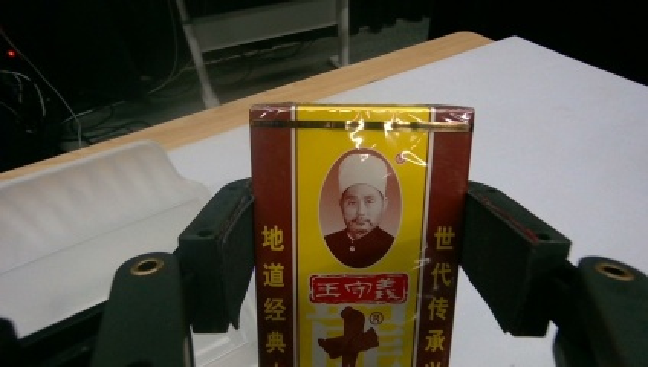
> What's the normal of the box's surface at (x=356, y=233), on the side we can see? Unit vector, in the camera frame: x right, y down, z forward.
[0.01, 0.22, -0.98]
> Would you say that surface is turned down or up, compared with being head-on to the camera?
Down.
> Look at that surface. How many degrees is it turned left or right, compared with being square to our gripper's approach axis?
0 degrees.
